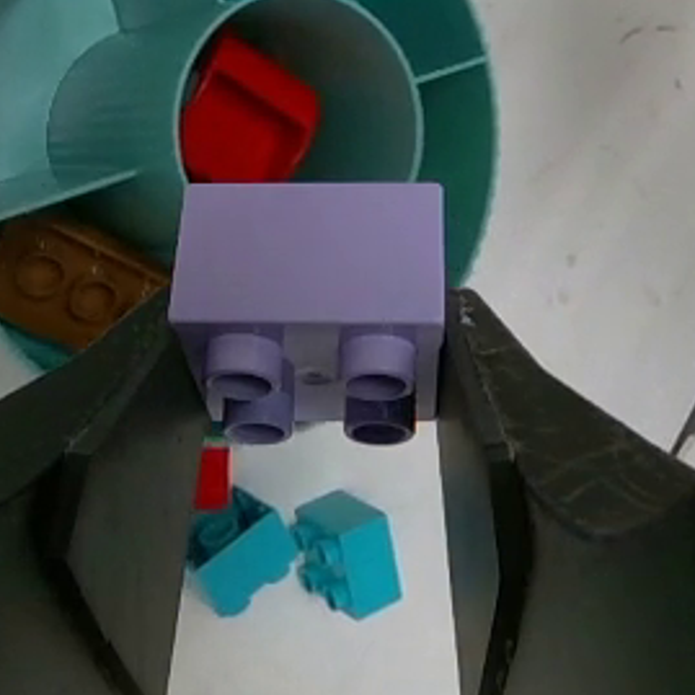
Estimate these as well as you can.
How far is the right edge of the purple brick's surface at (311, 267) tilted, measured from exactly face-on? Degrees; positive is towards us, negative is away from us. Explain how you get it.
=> Normal (right, down, forward): [-0.05, -0.37, -0.93]
Result: 5
